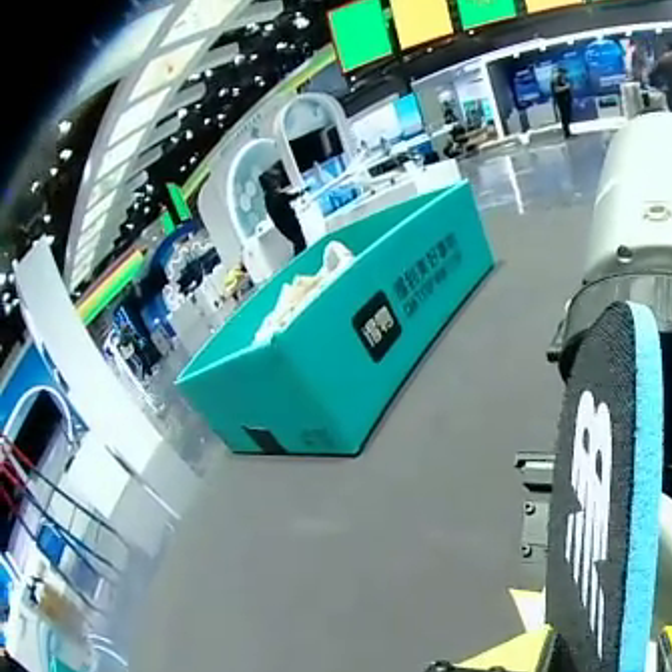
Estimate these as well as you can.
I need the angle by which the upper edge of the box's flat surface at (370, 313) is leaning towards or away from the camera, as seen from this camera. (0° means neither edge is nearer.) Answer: 10° away from the camera
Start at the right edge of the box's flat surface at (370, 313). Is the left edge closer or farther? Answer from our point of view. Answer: closer
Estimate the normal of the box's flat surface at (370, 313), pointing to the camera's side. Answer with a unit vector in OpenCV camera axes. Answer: [0.62, -0.11, -0.77]
